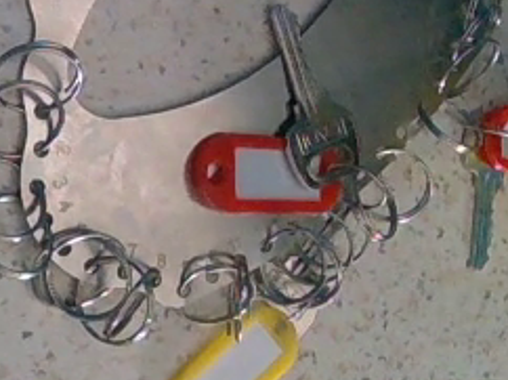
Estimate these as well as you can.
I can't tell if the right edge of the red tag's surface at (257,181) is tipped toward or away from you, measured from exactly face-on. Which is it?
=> away from me
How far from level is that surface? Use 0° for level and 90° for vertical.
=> 13°
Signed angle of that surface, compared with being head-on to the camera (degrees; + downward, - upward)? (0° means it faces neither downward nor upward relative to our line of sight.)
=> -5
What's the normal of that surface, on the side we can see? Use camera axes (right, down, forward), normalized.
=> x=0.63, y=-0.06, z=-0.77
